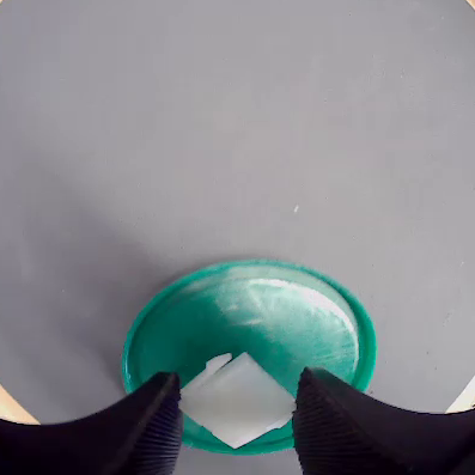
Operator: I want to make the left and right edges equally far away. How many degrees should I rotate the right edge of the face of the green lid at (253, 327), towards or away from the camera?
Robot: Turn it towards the camera by 5 deg
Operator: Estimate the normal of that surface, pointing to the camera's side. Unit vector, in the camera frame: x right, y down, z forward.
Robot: (0.04, 0.06, -1.00)
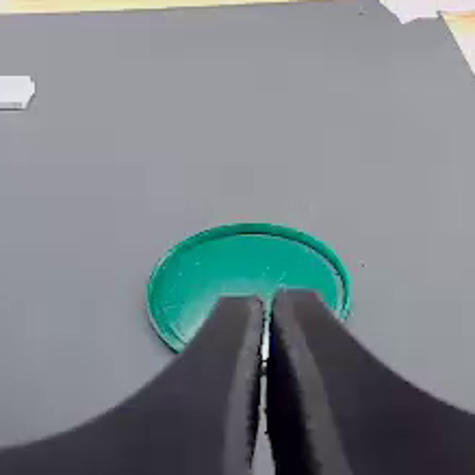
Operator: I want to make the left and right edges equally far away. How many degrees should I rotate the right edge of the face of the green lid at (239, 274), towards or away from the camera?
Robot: Turn it away from the camera by 6 deg
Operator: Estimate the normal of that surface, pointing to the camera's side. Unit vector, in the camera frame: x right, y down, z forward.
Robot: (-0.09, -0.61, -0.79)
